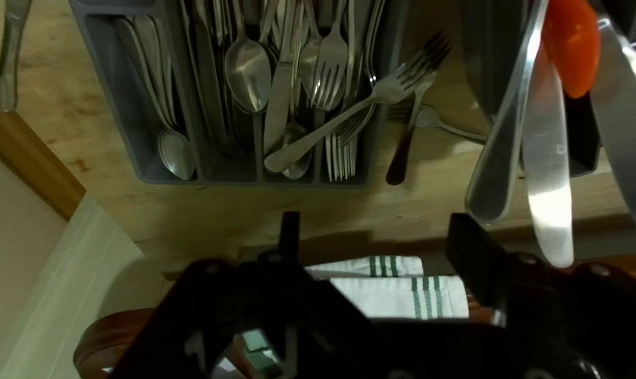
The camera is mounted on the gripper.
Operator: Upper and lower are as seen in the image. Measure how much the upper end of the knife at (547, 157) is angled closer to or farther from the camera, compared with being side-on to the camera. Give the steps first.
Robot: Ends: upper (542, 44); lower (552, 267)
Axis, lower to upper (right, down, forward): x=-0.08, y=-1.00, z=-0.05
Result: Closer by 1°.
